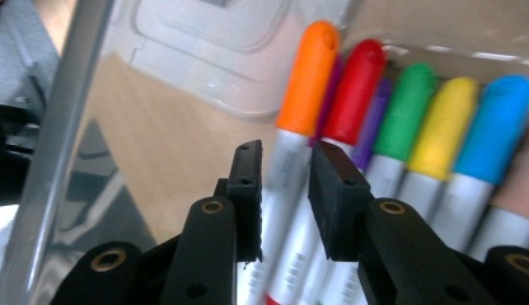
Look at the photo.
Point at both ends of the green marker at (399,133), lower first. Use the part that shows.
(375,196) and (425,63)
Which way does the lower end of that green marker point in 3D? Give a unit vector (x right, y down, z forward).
x=-0.34, y=0.94, z=0.03
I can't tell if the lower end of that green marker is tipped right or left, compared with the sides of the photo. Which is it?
left
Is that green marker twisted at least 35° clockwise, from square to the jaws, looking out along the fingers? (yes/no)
no
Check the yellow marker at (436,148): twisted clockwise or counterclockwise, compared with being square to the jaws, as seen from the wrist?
clockwise
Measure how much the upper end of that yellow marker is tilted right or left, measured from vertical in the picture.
right by 21°
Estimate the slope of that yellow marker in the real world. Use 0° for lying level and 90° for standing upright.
3°
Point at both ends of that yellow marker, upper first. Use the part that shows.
(464,77) and (411,213)
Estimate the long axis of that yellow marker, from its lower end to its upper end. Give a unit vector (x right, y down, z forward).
x=0.34, y=-0.94, z=-0.05
